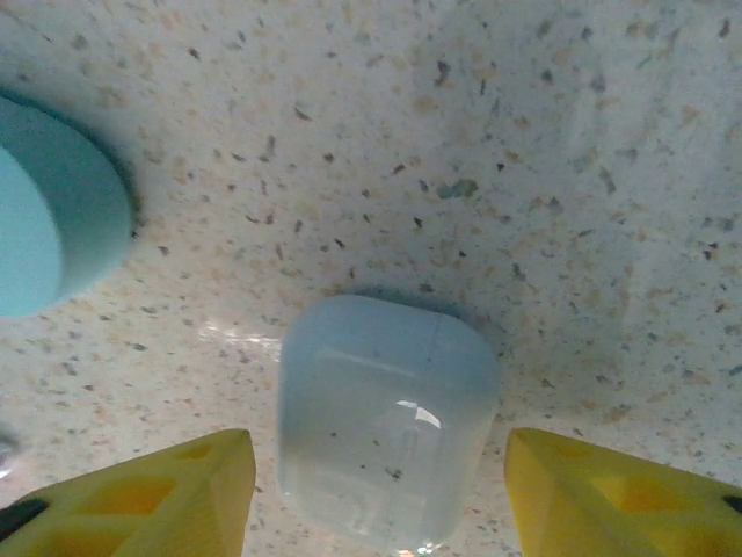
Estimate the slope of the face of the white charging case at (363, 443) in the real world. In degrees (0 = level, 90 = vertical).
3 deg.
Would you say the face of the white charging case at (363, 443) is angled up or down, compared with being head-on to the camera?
Down.
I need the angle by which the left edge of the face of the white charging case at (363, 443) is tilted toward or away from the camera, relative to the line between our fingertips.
16 deg away.
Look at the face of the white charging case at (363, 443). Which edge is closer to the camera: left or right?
Right.
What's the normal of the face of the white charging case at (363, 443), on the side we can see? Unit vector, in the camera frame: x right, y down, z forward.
x=-0.28, y=0.34, z=-0.90
